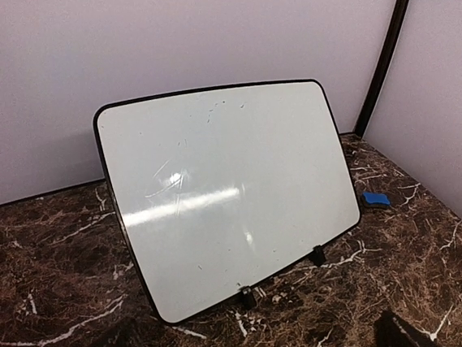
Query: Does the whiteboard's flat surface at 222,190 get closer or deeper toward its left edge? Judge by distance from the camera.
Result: closer
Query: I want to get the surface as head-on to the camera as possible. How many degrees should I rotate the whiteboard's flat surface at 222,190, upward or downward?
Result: turn it 7° downward
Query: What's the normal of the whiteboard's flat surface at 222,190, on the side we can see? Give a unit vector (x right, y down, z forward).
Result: x=0.44, y=-0.16, z=-0.88
